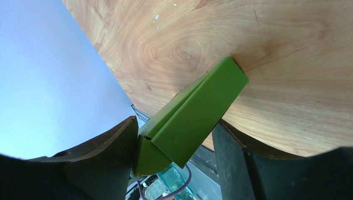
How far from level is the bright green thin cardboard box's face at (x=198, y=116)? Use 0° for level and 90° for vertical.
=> 86 degrees
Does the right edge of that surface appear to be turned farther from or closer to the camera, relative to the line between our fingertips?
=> farther
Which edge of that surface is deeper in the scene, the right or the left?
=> right
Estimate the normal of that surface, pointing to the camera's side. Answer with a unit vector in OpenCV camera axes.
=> (0.27, -0.07, -0.96)
